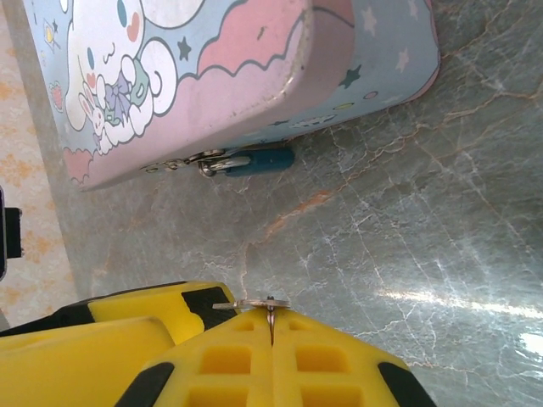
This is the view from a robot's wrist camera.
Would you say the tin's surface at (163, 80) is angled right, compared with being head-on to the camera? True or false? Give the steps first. Normal (right, down, forward): (-0.70, 0.21, -0.68)
Result: False.
